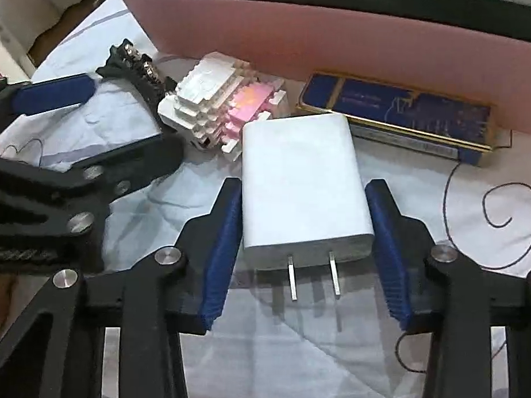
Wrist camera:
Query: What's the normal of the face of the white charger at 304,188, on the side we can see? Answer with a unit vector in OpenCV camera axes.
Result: [-0.14, -0.47, -0.87]
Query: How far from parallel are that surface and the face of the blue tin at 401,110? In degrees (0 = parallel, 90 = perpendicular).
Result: 14 degrees
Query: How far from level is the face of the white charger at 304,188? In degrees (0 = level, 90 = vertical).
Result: 11 degrees
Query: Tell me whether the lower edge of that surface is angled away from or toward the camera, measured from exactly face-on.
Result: toward the camera
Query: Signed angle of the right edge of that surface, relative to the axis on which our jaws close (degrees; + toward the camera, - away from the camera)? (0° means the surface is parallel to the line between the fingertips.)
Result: 4
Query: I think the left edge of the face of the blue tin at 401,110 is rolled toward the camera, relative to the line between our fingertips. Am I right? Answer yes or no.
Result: no
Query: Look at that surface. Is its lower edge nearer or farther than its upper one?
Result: nearer
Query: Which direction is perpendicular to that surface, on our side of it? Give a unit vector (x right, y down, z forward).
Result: [-0.34, -0.32, -0.89]
